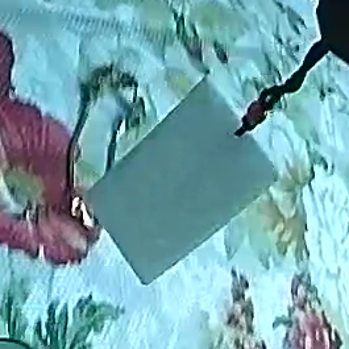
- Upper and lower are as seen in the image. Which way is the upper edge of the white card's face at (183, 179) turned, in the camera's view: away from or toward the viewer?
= Toward.
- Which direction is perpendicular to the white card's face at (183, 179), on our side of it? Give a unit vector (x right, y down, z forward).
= (-0.07, 0.36, -0.93)
